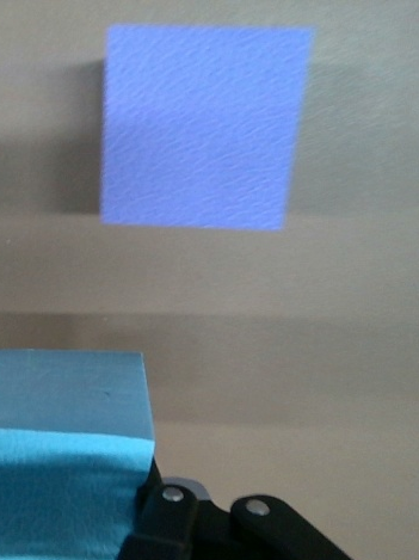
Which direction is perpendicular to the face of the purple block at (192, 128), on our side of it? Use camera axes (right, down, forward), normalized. [0.14, 0.33, -0.93]
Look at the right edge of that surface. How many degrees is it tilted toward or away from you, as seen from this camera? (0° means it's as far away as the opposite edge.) away by 6°
